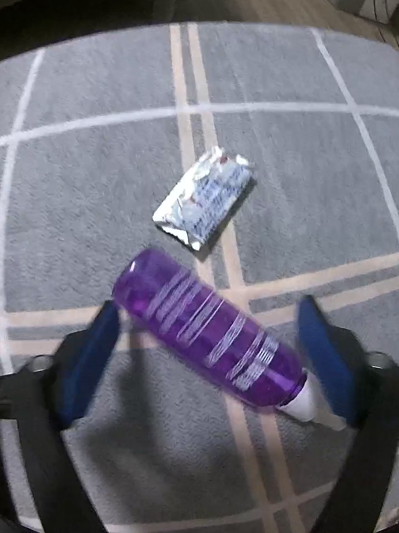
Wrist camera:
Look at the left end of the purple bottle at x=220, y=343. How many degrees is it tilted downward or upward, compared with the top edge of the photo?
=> 36° upward
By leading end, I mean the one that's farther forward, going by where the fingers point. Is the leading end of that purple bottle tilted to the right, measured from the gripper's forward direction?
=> no
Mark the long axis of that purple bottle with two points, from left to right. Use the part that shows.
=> x=126, y=267 and x=319, y=409
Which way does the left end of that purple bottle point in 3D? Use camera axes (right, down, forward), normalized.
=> [-0.78, -0.61, 0.08]
